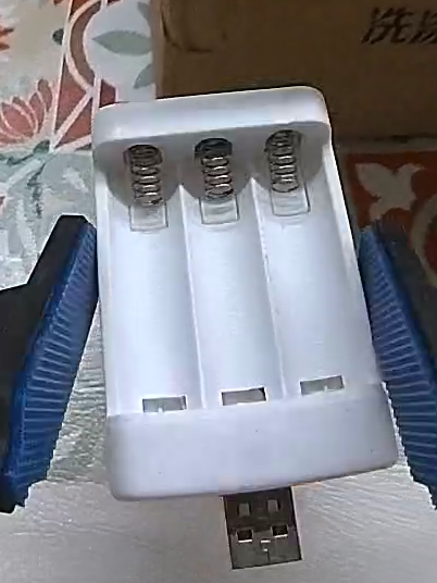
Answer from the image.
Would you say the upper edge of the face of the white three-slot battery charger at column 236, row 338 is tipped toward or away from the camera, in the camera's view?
Away
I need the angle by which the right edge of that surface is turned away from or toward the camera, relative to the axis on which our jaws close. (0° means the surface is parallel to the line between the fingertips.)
1 degree toward
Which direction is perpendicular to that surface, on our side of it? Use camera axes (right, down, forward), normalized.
(-0.01, -0.35, -0.94)
